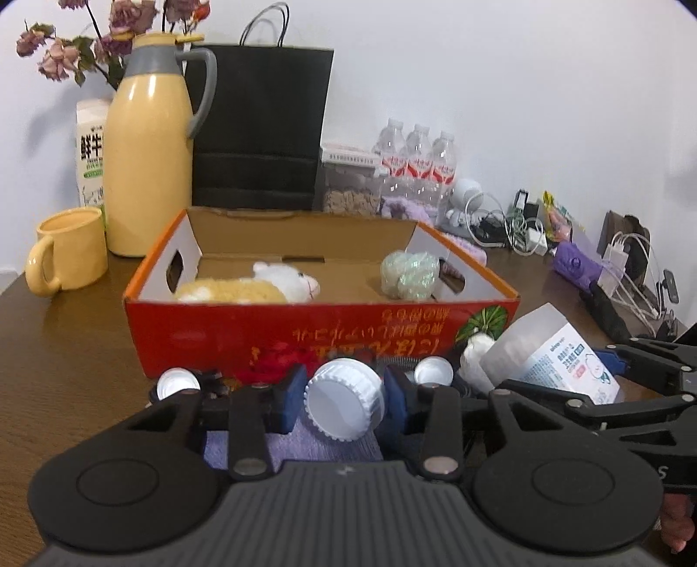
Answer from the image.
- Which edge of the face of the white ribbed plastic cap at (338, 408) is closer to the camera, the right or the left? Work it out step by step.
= Normal (right, down, forward): x=-0.33, y=0.08, z=-0.94
Result: the right edge
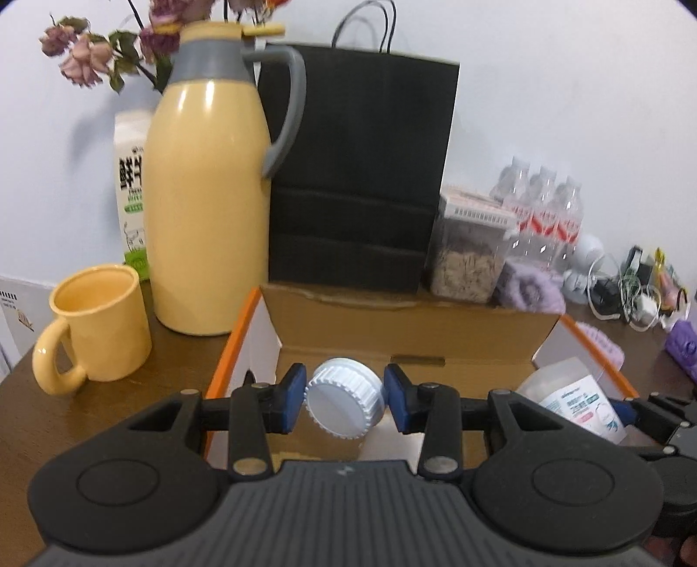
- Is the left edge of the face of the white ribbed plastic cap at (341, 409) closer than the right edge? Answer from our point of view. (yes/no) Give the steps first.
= Normal (right, down, forward): x=-0.34, y=0.27, z=-0.90
Result: no
